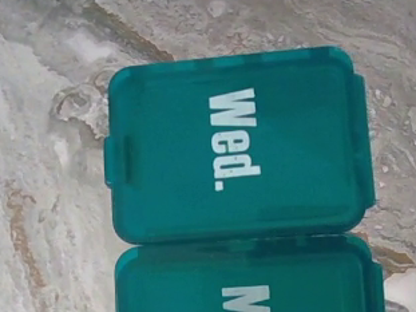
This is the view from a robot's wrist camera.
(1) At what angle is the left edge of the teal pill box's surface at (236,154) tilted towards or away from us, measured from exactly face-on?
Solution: Away from us by 9 deg
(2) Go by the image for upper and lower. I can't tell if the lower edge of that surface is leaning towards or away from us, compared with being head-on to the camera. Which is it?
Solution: Towards us
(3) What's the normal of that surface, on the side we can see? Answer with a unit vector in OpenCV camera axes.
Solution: x=-0.20, y=-0.27, z=-0.94
